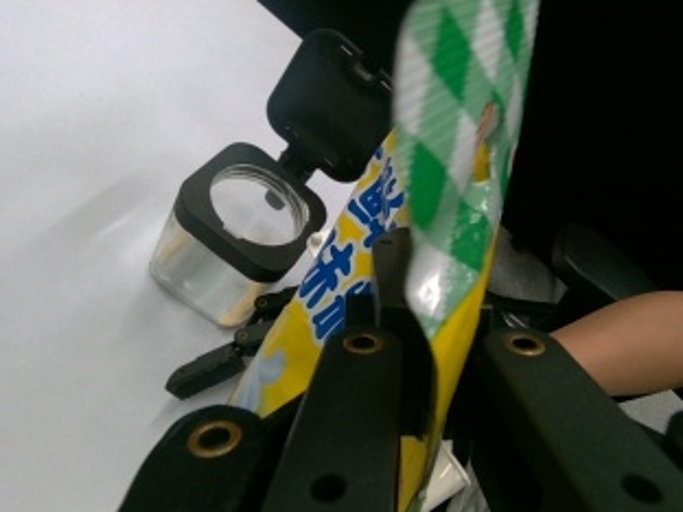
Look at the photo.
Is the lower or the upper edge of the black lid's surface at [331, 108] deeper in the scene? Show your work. Normal (right, down, forward): [-0.32, 0.53, -0.79]
Result: Lower
